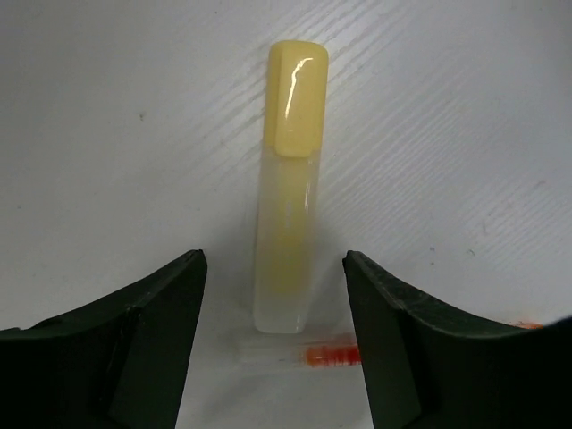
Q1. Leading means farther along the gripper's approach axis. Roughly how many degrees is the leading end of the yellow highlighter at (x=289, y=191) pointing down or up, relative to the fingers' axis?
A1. Up by 51°

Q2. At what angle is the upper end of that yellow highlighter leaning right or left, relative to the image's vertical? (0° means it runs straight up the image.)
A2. Right by 3°

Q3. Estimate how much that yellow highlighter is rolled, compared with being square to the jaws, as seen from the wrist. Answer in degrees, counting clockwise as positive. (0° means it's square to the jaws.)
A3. 4

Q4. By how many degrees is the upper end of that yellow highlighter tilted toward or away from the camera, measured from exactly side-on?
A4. Toward the camera by 9°

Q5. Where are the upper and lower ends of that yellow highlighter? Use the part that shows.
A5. (x=297, y=41) and (x=282, y=333)

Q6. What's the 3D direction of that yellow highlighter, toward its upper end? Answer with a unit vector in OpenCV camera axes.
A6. (0.05, -0.98, -0.19)

